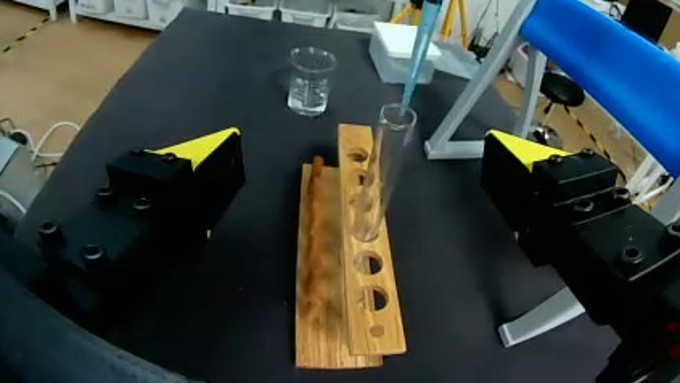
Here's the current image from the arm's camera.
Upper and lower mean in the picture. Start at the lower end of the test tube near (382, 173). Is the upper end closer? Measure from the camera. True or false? true
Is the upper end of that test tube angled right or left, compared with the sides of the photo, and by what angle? right by 18°
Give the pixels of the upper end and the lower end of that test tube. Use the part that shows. (403, 104) and (358, 240)
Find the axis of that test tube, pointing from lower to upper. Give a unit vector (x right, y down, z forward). (0.13, -0.60, -0.79)
